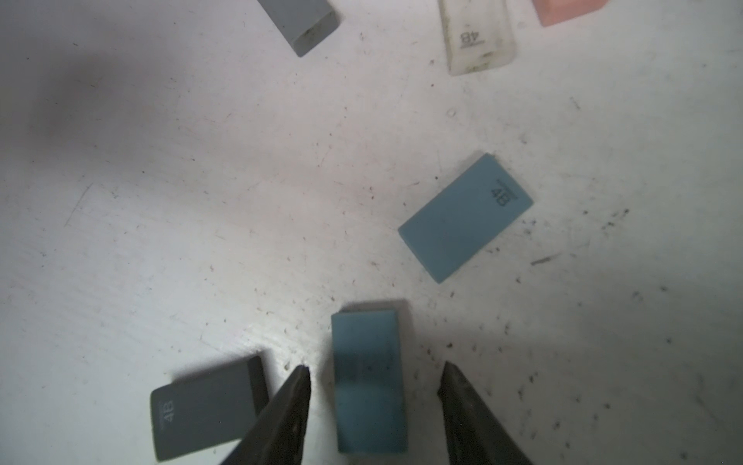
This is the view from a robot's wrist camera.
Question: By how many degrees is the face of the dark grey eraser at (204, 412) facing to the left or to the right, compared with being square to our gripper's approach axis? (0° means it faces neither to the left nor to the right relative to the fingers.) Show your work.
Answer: Normal (right, down, forward): x=-0.14, y=-0.16, z=-0.98
Fingers: x=0.01, y=-0.45, z=0.89
Result: left by 9 degrees

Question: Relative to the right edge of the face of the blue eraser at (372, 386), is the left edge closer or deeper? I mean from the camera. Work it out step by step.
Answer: Normal (right, down, forward): x=-0.15, y=-0.14, z=-0.98
Result: deeper

